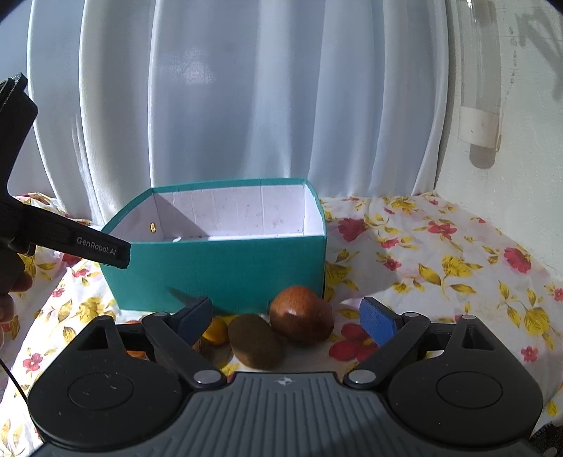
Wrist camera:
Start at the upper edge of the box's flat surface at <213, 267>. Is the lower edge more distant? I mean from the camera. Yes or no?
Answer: Yes
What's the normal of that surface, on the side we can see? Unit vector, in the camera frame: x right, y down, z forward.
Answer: [0.02, 0.47, -0.88]
